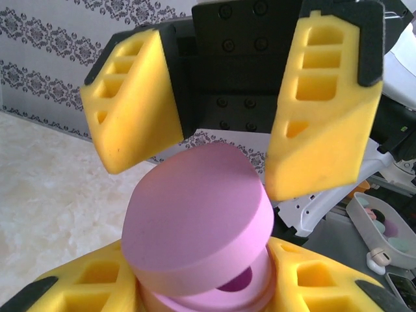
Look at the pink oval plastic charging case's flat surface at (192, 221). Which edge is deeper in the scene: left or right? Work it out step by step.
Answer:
Normal (right, down, forward): [-0.30, -0.78, -0.56]
Result: The left edge
